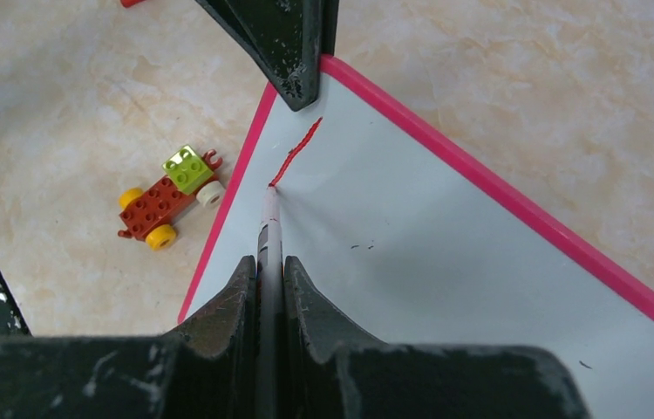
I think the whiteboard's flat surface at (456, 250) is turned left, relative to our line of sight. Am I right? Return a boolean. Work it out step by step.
Normal (right, down, forward): (-0.51, 0.44, -0.74)
Result: true

